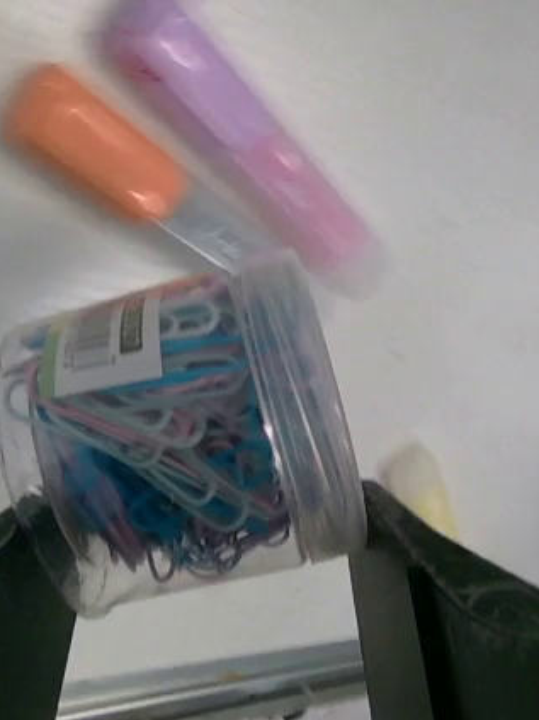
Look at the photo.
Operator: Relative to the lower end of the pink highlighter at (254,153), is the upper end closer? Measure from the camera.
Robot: Yes.
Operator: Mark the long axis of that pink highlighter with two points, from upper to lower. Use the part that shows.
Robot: (117,5) and (375,284)
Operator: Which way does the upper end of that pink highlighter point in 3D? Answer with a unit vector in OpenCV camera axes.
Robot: x=-0.59, y=-0.45, z=-0.67
